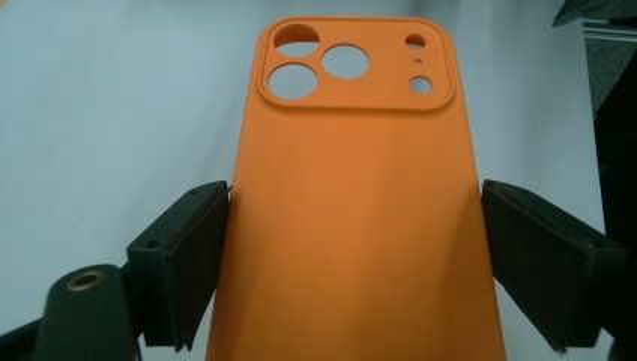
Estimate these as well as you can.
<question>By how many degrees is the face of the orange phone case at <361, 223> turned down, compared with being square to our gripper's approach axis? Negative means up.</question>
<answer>-40</answer>
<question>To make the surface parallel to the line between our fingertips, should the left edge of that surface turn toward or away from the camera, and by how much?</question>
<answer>Turn it 1° toward the camera</answer>
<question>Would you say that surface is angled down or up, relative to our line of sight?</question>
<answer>Up</answer>
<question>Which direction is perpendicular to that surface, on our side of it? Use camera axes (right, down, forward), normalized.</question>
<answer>(-0.01, -0.38, -0.93)</answer>
